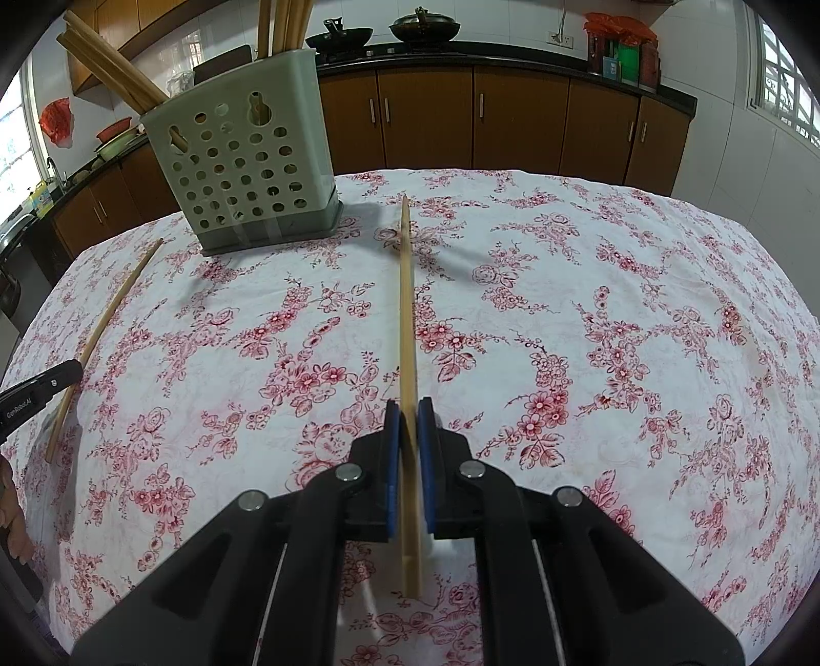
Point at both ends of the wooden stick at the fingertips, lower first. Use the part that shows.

(411, 598) and (405, 196)

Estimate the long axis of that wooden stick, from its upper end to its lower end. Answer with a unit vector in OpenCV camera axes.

[0.02, 0.77, -0.64]

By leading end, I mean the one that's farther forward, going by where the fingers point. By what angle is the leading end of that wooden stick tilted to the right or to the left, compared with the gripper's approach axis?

To the left by 1 degree.

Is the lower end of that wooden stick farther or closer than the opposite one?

Closer.

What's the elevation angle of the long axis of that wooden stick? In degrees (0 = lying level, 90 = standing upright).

0 degrees.

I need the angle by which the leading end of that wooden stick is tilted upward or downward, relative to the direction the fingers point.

Upward by 35 degrees.

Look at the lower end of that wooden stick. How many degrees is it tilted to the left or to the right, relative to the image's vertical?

To the right by 1 degree.

